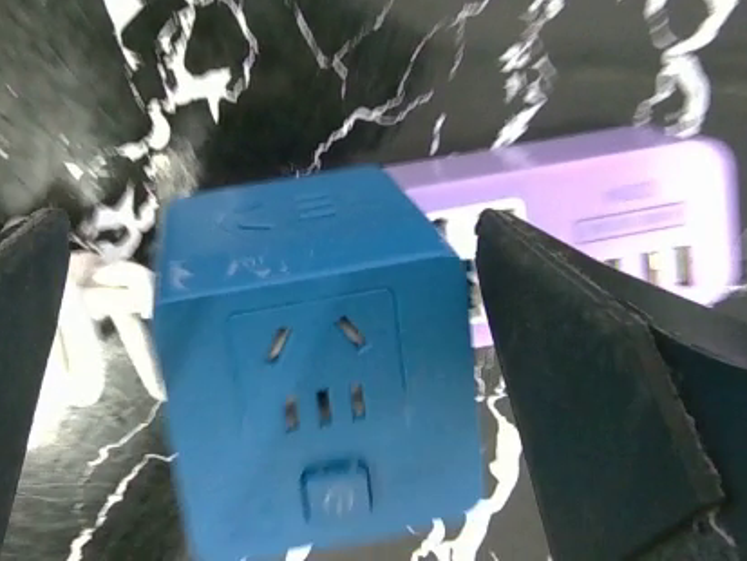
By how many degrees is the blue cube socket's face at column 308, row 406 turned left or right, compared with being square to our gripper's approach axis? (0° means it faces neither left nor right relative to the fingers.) 5° right.
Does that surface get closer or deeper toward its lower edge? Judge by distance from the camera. Deeper.
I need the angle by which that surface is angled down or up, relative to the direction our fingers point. 41° up.
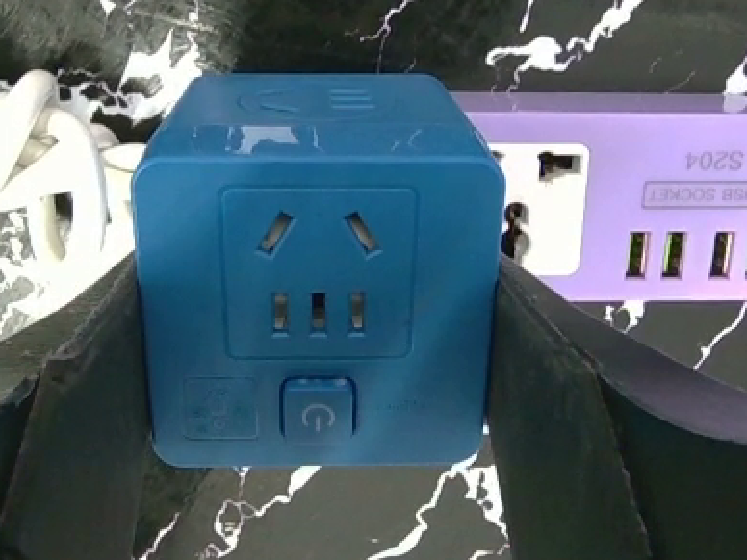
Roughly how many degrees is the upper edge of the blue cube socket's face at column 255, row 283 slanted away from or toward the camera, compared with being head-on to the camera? 26° toward.
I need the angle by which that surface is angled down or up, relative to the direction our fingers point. 33° up.
